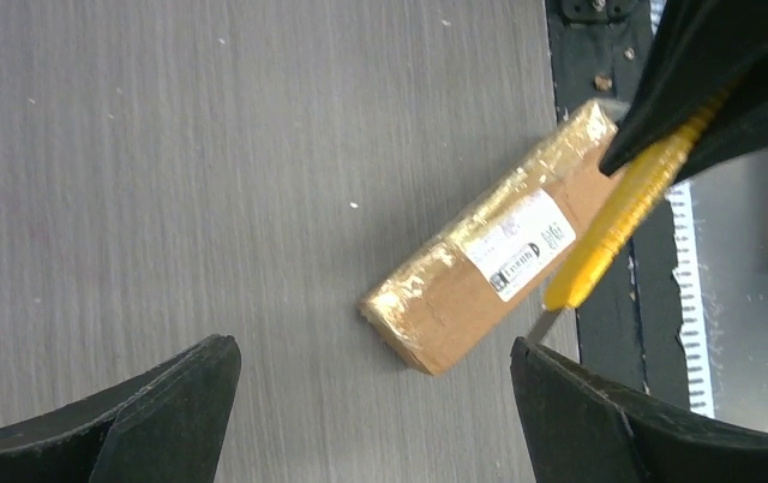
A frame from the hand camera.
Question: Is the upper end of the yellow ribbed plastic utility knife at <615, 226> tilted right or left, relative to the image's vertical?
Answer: right

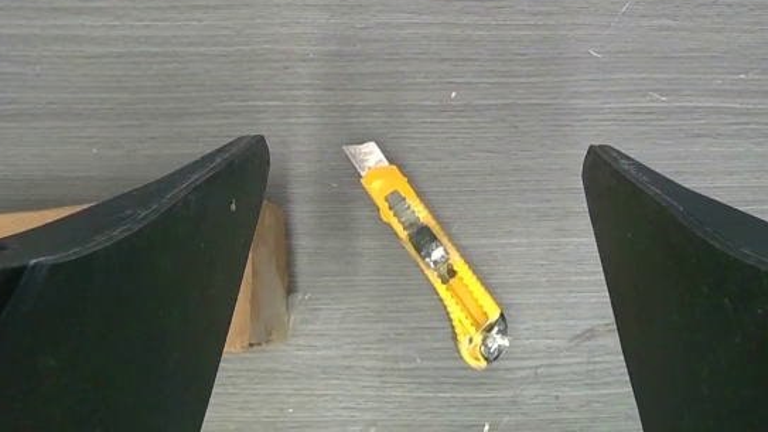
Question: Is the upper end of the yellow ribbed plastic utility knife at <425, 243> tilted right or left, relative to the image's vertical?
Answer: left

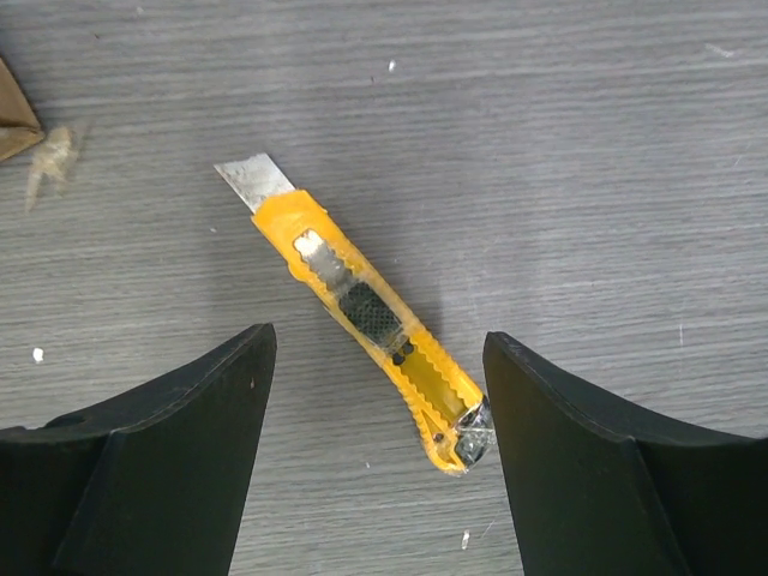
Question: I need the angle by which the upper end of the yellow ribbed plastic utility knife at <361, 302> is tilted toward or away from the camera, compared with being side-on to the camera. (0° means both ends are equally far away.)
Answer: toward by 4°

